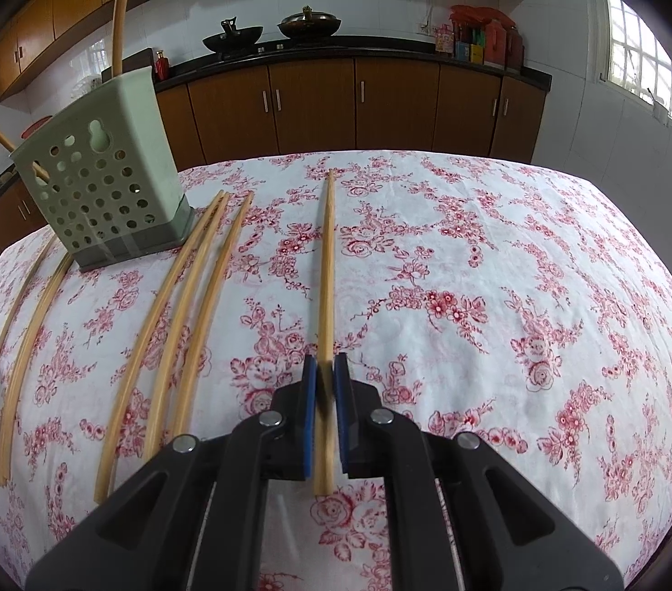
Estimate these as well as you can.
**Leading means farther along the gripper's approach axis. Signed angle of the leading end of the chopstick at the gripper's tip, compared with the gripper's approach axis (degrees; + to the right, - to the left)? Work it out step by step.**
Ends: upper x=329, y=169; lower x=322, y=495
Axis, lower to upper (right, down, forward): x=-0.01, y=-0.76, z=0.65
Fingers: x=-0.04, y=-0.25, z=0.97
Result: 1

